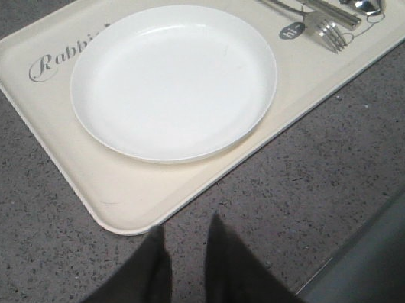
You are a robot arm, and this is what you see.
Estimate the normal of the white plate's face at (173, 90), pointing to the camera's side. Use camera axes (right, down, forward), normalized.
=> [-0.04, -0.53, -0.85]
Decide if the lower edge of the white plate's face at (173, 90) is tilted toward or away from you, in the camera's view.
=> Toward.
